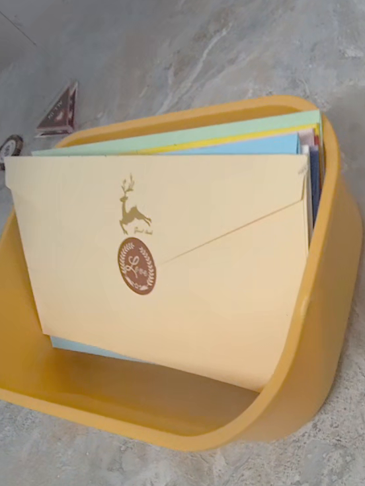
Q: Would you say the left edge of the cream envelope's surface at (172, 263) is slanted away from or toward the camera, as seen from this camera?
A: Away.
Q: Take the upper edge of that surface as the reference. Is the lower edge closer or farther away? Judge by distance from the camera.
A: Farther away.
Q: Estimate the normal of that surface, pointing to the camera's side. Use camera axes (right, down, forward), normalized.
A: [-0.68, 0.09, -0.73]
